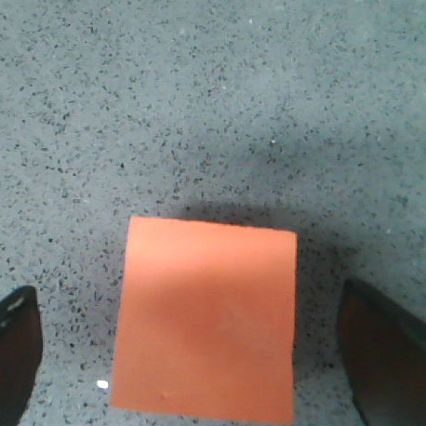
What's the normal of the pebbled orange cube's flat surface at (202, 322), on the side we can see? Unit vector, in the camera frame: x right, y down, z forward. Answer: x=0.10, y=-0.25, z=-0.96
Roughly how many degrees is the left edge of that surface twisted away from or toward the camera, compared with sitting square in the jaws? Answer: 4° toward the camera
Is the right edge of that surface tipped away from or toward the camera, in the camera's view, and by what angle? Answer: 4° away from the camera
